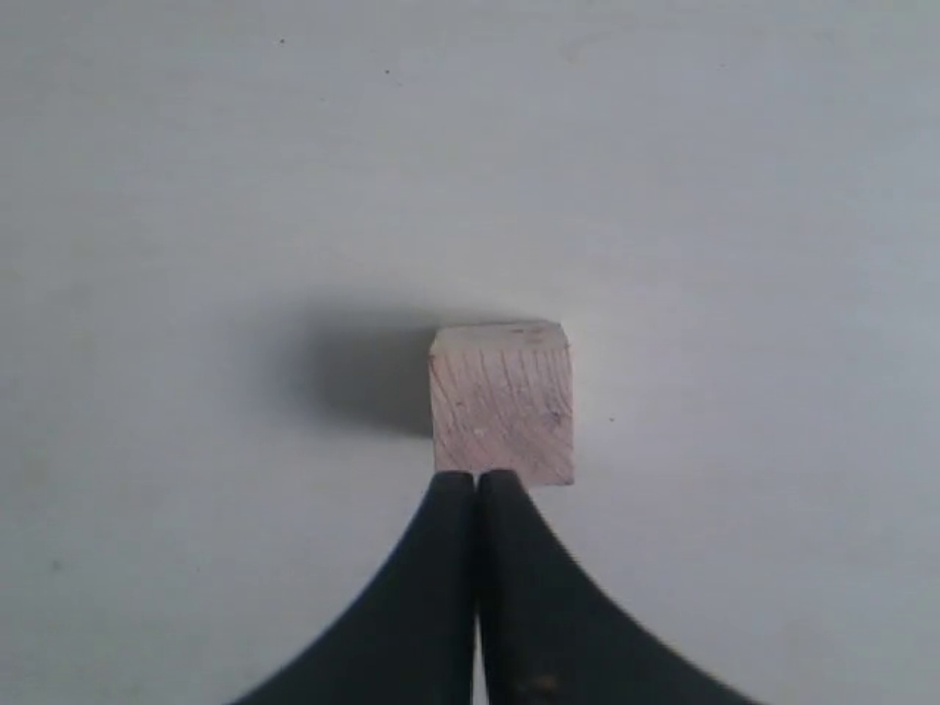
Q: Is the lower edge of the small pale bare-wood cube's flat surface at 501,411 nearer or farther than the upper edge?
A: Farther
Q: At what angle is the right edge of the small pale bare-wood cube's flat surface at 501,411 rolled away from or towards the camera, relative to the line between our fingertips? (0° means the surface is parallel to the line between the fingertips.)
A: 2 degrees towards
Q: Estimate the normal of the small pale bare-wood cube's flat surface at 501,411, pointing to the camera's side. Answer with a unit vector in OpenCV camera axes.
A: x=-0.02, y=0.19, z=-0.98
